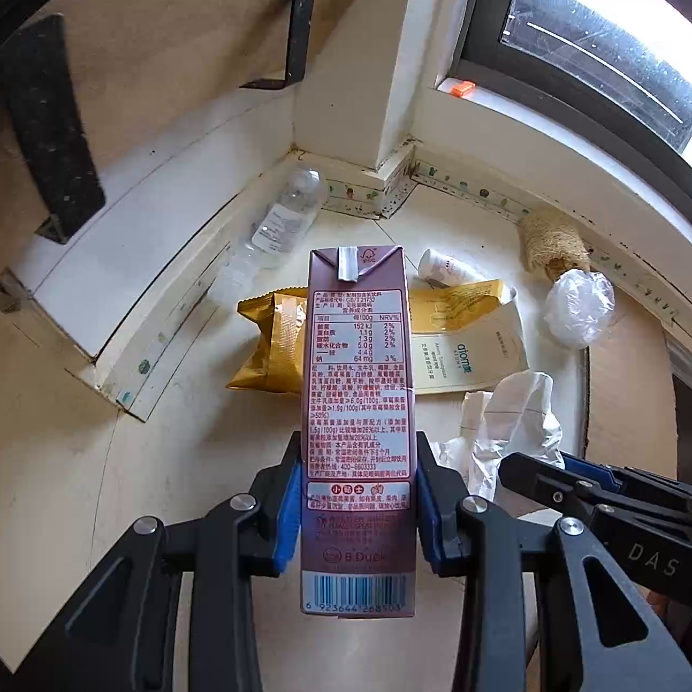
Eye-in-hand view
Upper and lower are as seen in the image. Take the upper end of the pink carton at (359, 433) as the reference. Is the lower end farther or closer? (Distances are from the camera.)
closer
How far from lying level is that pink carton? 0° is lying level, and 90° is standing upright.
8 degrees
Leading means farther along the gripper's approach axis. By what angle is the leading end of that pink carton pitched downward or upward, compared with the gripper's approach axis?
56 degrees up
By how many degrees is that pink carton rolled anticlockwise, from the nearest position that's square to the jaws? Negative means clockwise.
0
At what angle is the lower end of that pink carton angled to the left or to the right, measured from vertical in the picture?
0 degrees
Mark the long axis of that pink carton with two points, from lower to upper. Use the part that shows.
(360, 618) and (357, 246)
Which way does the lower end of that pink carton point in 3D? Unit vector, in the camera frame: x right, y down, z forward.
(0.00, 0.93, -0.36)
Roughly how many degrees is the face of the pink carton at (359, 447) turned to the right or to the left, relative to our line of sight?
1 degree left
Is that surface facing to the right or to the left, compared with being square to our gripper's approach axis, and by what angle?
3 degrees left
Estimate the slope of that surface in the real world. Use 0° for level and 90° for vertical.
11 degrees
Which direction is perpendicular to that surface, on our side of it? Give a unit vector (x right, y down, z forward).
(-0.05, -0.36, -0.93)
